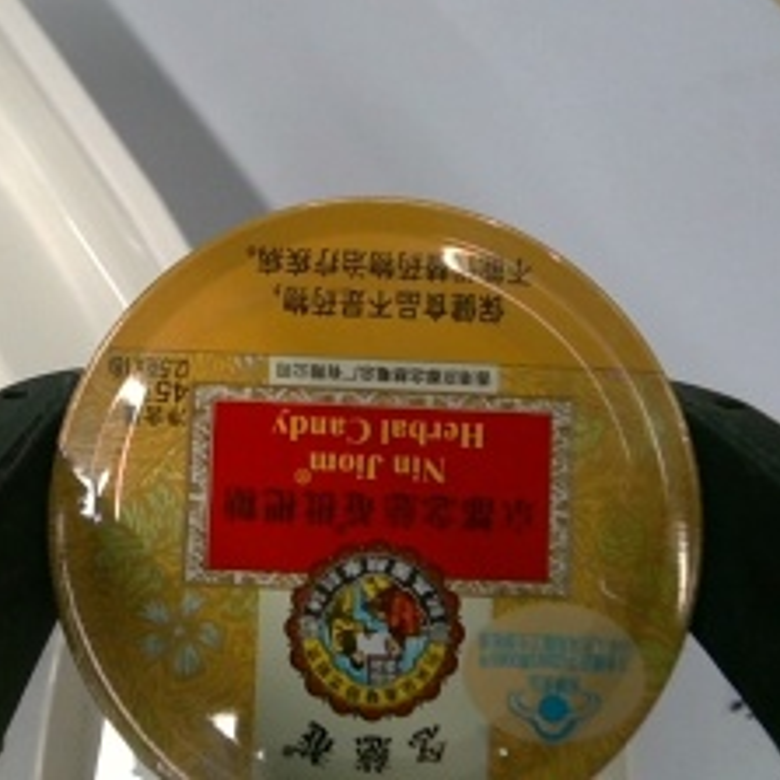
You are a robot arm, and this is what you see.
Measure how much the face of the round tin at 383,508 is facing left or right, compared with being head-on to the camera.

6 degrees right

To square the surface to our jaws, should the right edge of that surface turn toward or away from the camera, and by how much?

turn it 2 degrees away from the camera

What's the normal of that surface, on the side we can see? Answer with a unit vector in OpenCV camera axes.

x=0.11, y=-0.11, z=-0.99

